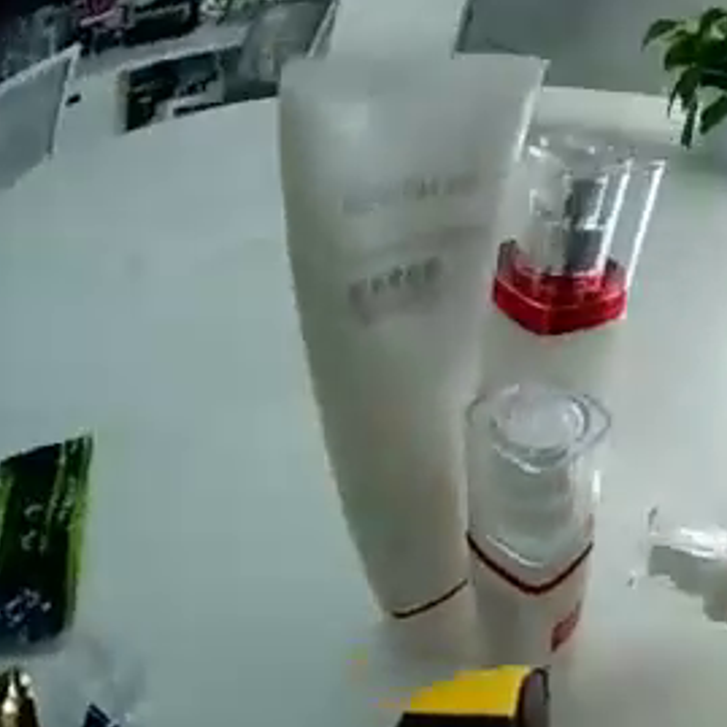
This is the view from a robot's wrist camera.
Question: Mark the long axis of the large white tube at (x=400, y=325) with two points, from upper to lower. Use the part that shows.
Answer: (x=456, y=43) and (x=412, y=613)

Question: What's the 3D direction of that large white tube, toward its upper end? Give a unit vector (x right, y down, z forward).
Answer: (0.00, -0.87, -0.49)

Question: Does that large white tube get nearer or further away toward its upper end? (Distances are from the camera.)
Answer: Nearer

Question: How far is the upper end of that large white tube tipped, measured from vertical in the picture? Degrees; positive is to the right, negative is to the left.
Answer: 4

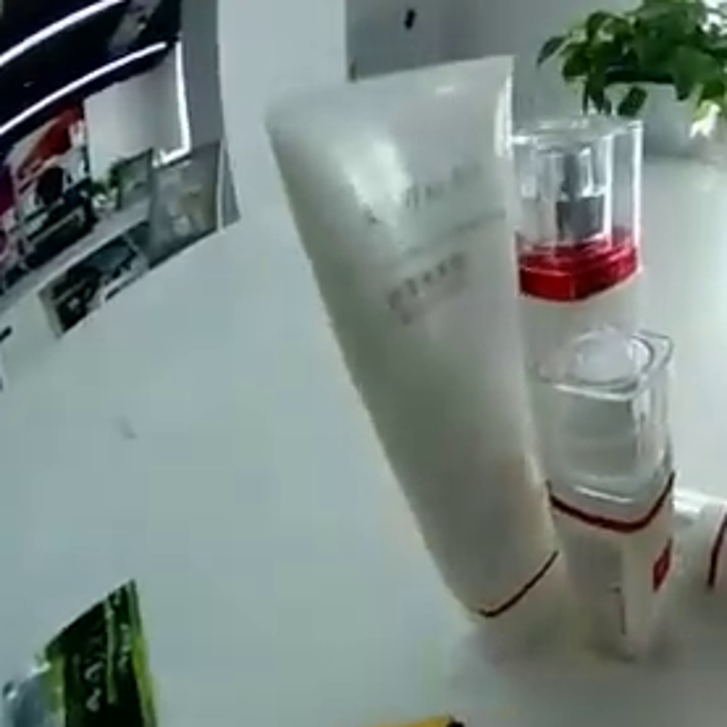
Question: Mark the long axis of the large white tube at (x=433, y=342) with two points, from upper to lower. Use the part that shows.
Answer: (x=396, y=70) and (x=513, y=608)

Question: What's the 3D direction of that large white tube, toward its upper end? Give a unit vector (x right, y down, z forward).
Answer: (-0.29, -0.86, -0.41)

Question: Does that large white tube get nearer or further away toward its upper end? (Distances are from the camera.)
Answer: Nearer

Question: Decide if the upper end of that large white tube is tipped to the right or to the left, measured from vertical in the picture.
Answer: To the left

